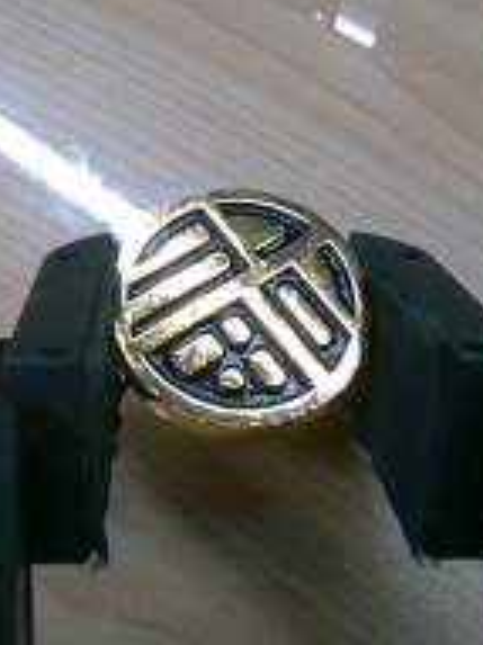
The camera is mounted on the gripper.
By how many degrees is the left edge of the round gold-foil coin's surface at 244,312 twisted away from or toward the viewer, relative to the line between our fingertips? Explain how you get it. Normal (right, down, forward): (0.02, -0.47, -0.88)
Line between the fingertips: (0.99, 0.00, 0.11)
Result: 4° away
